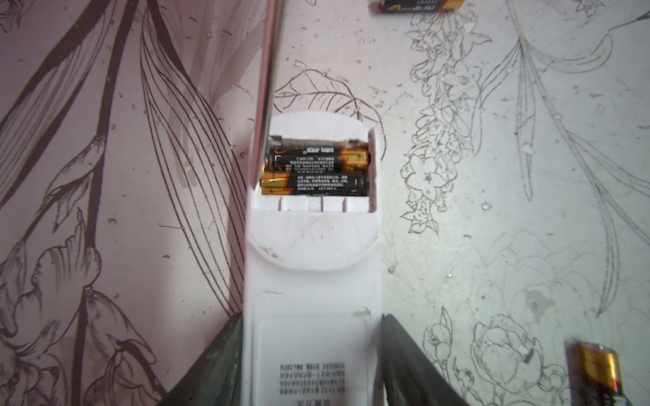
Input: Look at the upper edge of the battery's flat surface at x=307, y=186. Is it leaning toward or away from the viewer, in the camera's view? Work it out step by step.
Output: Normal (right, down, forward): x=0.05, y=-0.16, z=-0.99
Result: away
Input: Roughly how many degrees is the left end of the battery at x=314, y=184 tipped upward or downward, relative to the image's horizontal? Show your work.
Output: Ends: left x=260, y=183; right x=367, y=185
Result: 1° up
